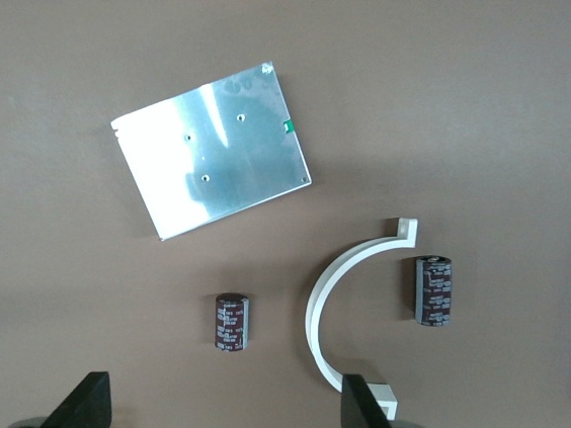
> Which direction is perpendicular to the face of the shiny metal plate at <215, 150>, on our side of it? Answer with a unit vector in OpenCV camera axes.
(0.17, 0.13, -0.98)
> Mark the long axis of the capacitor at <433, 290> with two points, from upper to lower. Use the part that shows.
<434, 255> and <431, 325>
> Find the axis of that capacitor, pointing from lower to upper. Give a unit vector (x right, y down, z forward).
(-0.04, -0.99, -0.12)
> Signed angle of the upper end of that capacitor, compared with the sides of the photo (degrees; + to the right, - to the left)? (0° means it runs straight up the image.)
3
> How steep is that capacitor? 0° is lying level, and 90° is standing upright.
0 deg
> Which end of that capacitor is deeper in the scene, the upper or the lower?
Lower
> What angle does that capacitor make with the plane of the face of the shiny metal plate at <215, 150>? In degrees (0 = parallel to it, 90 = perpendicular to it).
1 deg
